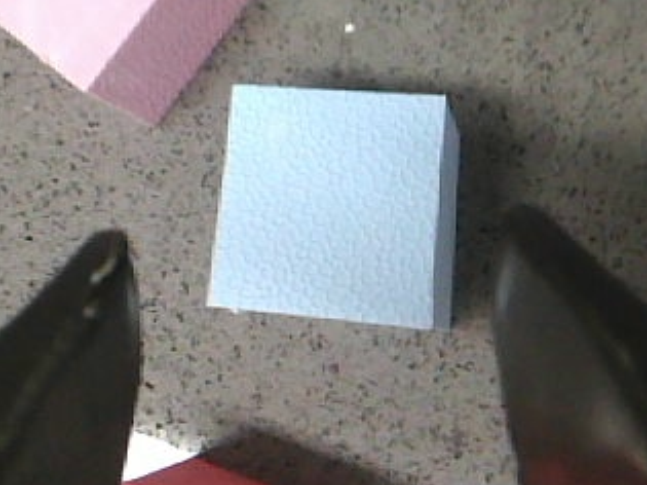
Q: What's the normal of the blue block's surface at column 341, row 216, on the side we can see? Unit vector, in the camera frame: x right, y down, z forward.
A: (-0.18, -0.08, -0.98)
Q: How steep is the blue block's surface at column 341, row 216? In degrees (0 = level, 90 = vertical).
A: 0 degrees
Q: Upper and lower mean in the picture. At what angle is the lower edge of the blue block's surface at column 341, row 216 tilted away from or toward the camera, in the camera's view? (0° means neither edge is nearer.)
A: Toward by 6 degrees
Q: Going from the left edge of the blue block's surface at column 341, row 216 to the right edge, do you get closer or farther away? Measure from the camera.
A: Closer
